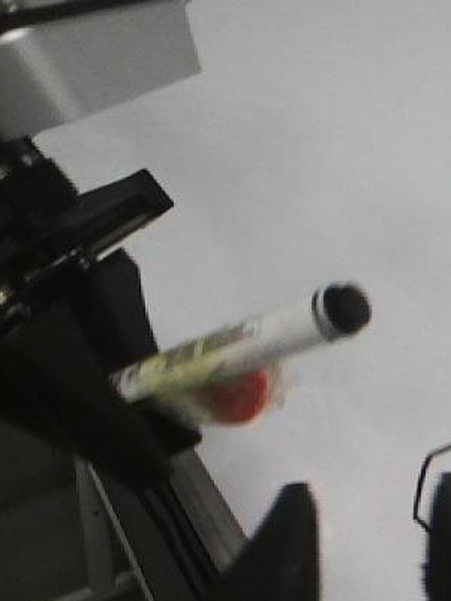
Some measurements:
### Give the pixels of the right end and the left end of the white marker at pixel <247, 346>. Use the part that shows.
<367, 301> and <118, 395>

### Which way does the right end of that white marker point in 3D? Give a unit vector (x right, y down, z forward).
(0.76, -0.33, -0.56)

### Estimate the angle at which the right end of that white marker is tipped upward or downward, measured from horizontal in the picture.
21° up.

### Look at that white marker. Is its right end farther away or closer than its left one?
Closer.

